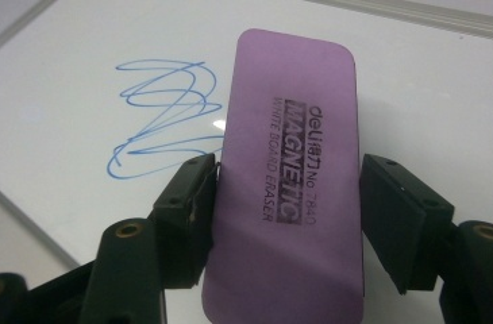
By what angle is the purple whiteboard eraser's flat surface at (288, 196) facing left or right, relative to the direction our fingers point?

0°

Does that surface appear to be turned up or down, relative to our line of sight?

Up

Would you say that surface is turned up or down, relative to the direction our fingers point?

Up

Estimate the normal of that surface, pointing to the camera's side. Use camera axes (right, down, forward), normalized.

(-0.03, -0.31, -0.95)

